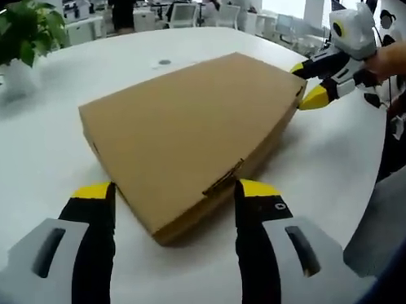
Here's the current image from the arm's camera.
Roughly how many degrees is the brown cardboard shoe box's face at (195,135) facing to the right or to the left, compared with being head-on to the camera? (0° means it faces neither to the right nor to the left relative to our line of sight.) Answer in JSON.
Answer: {"direction": "right", "degrees": 5}
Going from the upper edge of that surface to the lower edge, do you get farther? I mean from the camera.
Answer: nope
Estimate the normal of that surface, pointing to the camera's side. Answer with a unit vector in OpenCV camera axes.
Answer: x=0.10, y=-0.62, z=-0.78
